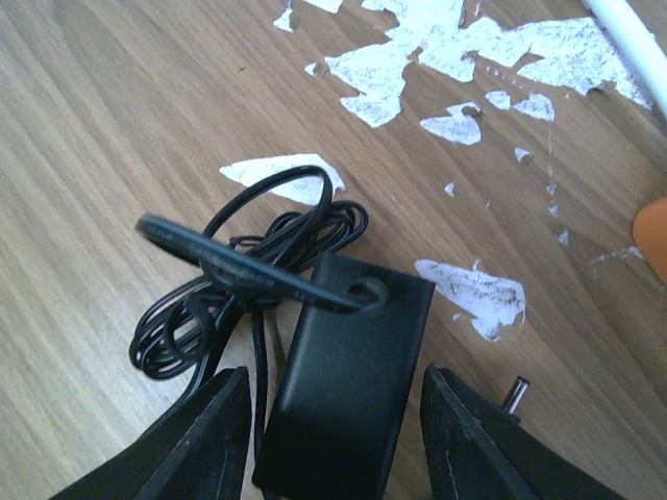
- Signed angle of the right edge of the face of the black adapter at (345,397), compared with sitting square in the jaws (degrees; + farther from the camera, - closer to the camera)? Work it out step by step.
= Normal (right, down, forward): x=-0.03, y=-0.17, z=-0.99
Line between the fingertips: x=1.00, y=-0.01, z=-0.01
Result: -1
